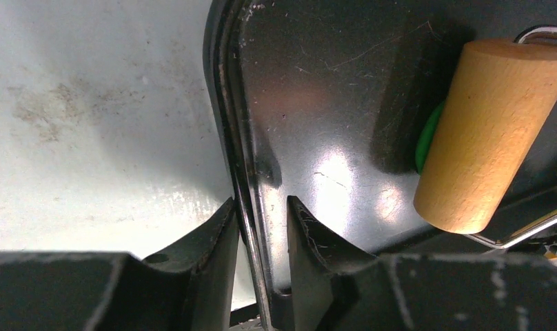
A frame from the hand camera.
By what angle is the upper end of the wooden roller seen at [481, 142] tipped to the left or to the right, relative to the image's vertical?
right by 19 degrees
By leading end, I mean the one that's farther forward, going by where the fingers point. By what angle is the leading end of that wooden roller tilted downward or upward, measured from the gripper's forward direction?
up by 70 degrees
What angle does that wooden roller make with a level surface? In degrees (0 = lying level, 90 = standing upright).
7 degrees
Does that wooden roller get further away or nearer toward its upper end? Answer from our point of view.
nearer
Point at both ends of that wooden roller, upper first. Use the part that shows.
[517, 39] and [450, 232]
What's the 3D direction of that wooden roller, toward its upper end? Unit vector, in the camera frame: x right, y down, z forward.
x=-0.04, y=-0.86, z=-0.51
